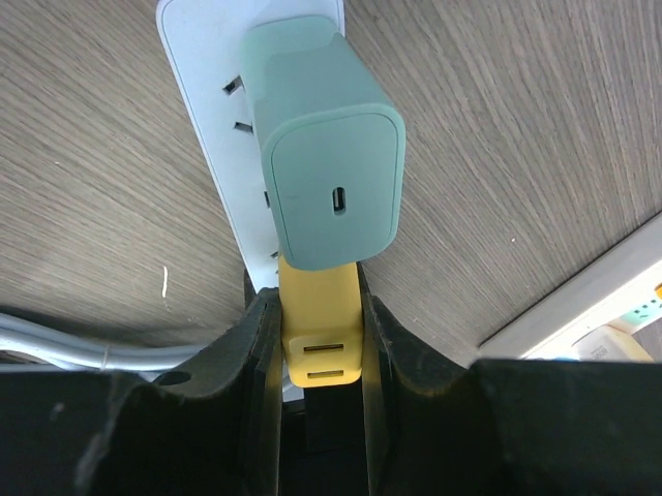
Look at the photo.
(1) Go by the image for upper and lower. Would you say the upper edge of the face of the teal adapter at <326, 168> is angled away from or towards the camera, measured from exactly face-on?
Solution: towards
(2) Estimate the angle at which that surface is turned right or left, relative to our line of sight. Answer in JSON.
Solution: {"direction": "right", "degrees": 9}
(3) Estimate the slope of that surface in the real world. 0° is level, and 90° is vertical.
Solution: 7°
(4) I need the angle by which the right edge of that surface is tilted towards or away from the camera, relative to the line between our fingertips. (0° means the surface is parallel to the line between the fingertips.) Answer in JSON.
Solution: {"direction": "away", "degrees": 8}
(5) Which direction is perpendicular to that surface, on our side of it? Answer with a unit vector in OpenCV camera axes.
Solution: (0.15, 0.62, -0.77)
